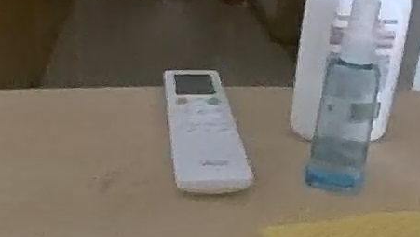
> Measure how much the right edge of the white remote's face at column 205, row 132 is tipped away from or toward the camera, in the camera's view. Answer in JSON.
{"direction": "away", "degrees": 7}
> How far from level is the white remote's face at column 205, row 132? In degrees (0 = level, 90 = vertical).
1 deg.
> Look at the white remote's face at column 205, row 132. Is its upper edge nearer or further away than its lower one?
Further away.
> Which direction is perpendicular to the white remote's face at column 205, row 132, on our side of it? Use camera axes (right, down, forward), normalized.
[0.06, -0.90, -0.43]
